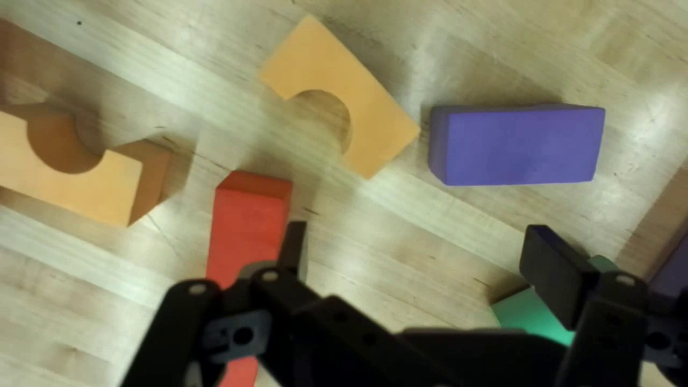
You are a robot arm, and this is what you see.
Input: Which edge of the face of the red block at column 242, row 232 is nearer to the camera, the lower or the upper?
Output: The upper edge
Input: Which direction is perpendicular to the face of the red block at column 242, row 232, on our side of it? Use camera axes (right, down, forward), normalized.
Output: (0.01, 0.29, -0.96)
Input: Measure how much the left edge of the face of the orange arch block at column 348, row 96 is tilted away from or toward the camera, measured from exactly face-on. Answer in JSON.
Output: {"direction": "none", "degrees": 0}
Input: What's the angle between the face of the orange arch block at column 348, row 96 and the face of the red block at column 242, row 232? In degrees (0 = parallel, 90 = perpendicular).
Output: 1°
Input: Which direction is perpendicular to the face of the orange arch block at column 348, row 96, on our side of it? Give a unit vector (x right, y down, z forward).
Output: (-0.01, 0.30, -0.95)
